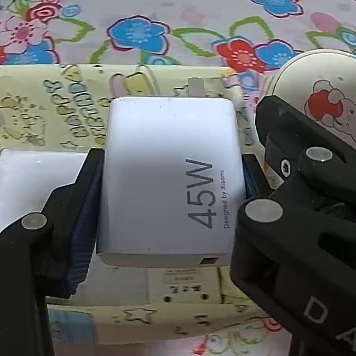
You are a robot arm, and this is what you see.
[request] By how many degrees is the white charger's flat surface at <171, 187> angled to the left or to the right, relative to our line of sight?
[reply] 0 degrees
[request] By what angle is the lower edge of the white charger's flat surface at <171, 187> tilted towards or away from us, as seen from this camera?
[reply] towards by 19 degrees
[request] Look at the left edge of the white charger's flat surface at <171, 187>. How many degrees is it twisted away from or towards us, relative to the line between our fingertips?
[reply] away by 1 degree
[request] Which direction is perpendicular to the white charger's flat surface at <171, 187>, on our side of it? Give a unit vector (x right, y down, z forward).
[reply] [0.02, -0.36, -0.93]
